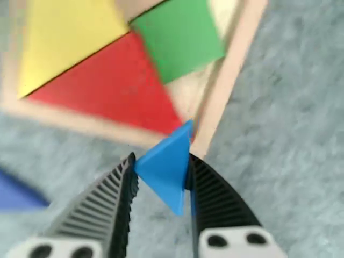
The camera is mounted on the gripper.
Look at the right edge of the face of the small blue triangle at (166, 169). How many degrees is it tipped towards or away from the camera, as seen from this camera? 4 degrees away
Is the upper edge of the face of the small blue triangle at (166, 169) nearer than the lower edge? Yes
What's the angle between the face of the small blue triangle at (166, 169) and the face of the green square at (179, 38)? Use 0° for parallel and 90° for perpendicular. 7 degrees
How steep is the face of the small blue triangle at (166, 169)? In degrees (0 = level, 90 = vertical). 6 degrees
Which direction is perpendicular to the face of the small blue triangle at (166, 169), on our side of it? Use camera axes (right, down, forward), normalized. [0.09, 0.37, -0.92]
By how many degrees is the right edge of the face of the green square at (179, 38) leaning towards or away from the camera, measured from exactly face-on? 1 degree towards
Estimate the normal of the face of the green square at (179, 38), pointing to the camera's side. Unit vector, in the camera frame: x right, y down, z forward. [-0.04, 0.35, -0.94]
